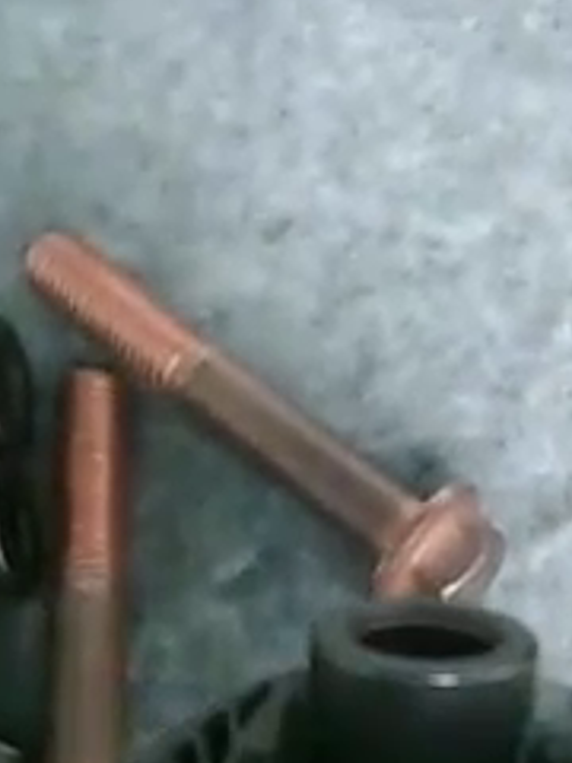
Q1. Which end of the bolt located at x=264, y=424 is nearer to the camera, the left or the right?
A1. right

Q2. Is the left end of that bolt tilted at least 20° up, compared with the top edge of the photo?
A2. yes

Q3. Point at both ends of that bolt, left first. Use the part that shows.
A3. x=29, y=246 and x=484, y=591

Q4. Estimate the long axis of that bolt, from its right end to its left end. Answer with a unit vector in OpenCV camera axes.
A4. (-0.73, -0.55, 0.39)

